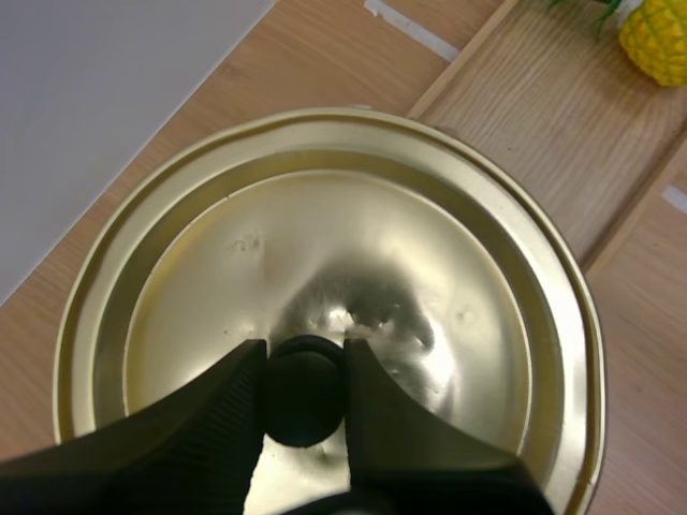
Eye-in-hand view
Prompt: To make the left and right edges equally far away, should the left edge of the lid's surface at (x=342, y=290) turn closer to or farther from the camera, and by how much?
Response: turn it 6° closer to the camera

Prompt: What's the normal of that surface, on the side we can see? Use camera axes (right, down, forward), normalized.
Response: (-0.11, -0.04, -0.99)

